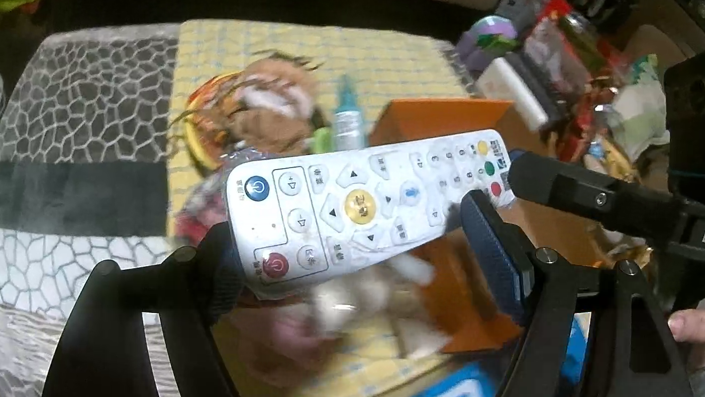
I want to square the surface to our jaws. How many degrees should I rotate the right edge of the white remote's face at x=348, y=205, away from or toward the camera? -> Turn it toward the camera by 27°.
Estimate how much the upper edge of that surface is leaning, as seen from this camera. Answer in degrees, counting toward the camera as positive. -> -6
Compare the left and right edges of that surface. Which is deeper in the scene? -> The right edge.
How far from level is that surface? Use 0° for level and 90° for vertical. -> 19°.
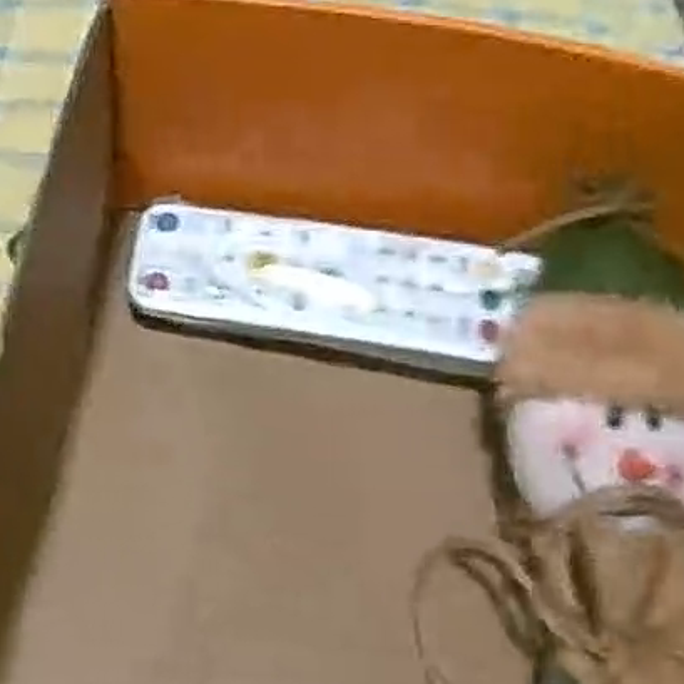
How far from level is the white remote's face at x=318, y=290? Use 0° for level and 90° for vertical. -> 5°.
